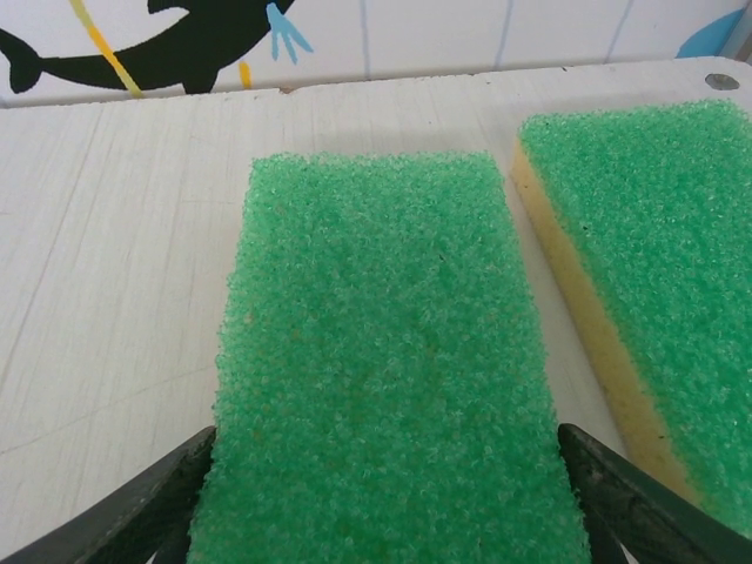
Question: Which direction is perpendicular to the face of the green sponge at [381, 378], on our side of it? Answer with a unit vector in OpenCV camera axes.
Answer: [0.02, -0.57, -0.82]

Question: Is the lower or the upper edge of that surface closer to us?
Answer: lower

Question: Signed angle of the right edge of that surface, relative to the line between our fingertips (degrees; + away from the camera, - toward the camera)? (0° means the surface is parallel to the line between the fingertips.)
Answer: 3

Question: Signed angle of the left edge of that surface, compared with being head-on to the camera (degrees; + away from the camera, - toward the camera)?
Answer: -2

